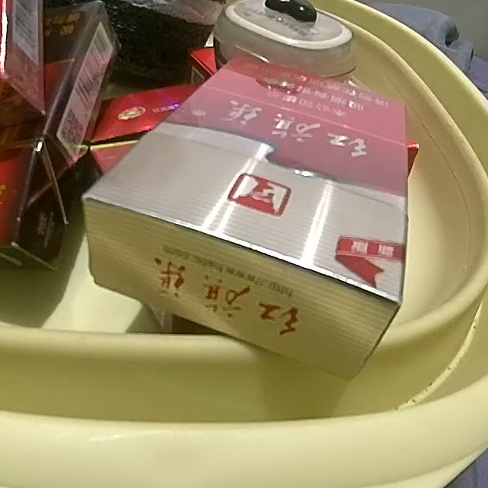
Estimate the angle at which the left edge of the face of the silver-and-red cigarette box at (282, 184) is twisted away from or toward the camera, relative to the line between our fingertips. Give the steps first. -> Normal (right, down, forward): [0.13, -0.71, -0.69]
Line between the fingertips: [0.98, 0.02, 0.21]
Result: 2° away
